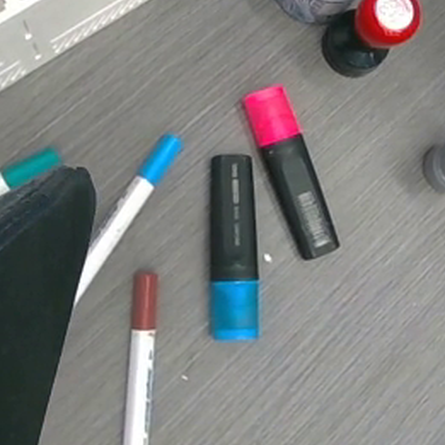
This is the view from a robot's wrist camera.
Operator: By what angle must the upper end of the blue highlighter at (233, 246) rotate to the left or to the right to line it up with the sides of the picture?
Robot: Turn it right by 1 degree
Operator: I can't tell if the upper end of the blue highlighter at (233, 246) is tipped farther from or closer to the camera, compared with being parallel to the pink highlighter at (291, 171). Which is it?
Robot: Farther
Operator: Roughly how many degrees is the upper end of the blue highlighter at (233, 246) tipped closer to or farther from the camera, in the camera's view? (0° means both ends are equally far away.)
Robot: Farther by 4 degrees
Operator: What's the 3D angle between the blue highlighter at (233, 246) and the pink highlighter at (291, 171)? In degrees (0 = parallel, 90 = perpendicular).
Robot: 20 degrees
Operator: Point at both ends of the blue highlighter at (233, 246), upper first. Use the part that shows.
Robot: (230, 155) and (235, 341)
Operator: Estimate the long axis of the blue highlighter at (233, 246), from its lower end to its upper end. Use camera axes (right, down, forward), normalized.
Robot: x=-0.03, y=-0.99, z=0.11
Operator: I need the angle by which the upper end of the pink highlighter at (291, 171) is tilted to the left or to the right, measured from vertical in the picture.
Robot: Left by 19 degrees
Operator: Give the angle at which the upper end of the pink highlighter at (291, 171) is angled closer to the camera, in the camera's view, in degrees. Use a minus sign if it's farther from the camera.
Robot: 1
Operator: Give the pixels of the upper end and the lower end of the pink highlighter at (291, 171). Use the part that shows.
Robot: (263, 89) and (320, 256)
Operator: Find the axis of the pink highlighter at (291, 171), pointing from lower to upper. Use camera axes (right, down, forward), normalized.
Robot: x=-0.33, y=-0.94, z=-0.06
